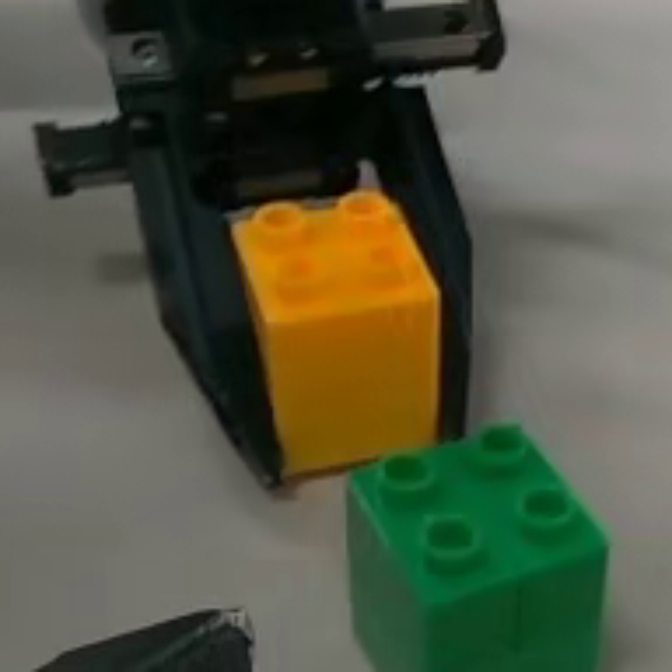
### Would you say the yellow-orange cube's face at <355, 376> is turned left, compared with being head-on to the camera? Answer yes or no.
no

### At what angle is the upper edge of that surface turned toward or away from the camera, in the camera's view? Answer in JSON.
{"direction": "toward", "degrees": 38}

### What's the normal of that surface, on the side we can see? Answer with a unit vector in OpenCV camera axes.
[0.22, 0.57, -0.79]

